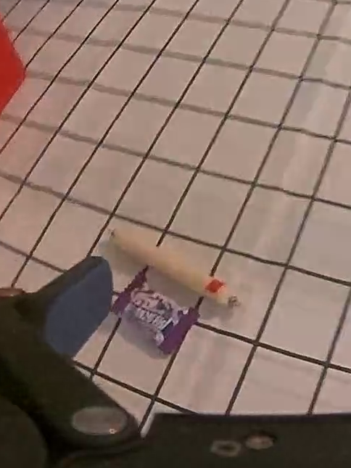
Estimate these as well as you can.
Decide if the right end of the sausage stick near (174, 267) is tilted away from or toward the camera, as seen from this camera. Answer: Toward the camera
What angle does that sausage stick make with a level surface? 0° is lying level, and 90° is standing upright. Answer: 1 deg
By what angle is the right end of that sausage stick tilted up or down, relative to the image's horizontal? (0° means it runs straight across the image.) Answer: 30 deg down
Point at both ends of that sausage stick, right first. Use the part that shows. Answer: (238, 302) and (112, 231)
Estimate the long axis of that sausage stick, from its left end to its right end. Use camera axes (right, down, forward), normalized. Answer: (0.78, 0.42, -0.46)
